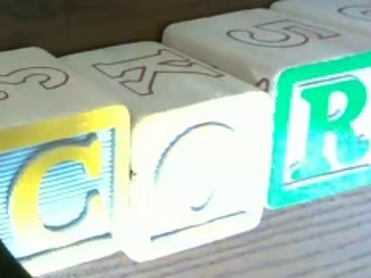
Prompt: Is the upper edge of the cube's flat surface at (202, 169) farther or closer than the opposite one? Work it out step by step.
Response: Normal (right, down, forward): x=0.63, y=0.41, z=-0.66
Result: Closer

